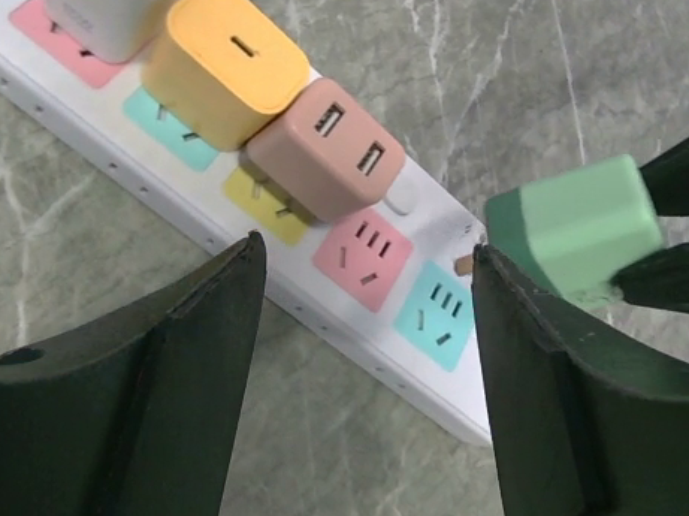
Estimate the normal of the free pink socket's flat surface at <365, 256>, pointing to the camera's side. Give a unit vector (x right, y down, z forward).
[0.46, -0.11, -0.88]
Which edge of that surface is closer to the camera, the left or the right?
The left edge.
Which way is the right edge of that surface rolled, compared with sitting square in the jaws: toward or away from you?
Away from me.
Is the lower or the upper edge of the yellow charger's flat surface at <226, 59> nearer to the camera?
The lower edge.
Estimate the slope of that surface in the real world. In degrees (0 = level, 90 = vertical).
1 degree.
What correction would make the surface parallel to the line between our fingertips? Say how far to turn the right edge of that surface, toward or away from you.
Turn it toward me by 31 degrees.
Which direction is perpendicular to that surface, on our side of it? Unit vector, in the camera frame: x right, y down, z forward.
[0.44, -0.11, -0.89]
